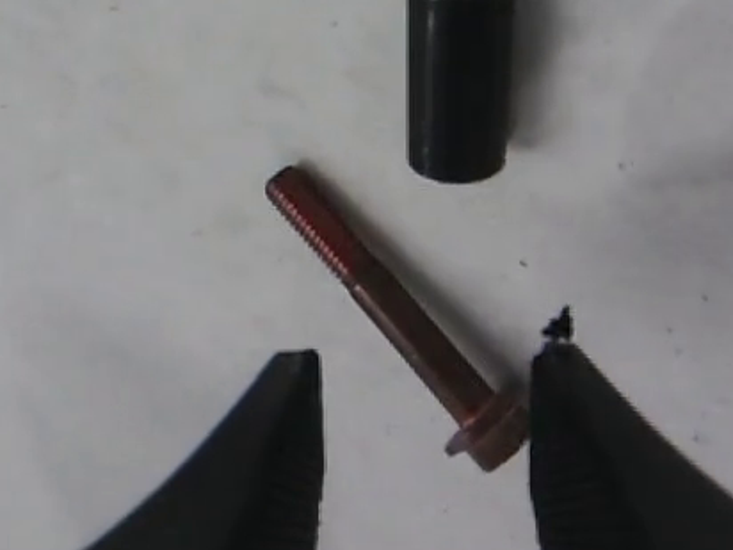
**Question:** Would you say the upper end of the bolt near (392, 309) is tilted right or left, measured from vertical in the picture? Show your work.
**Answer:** Ends: upper (277, 173); lower (513, 454)
Result: left

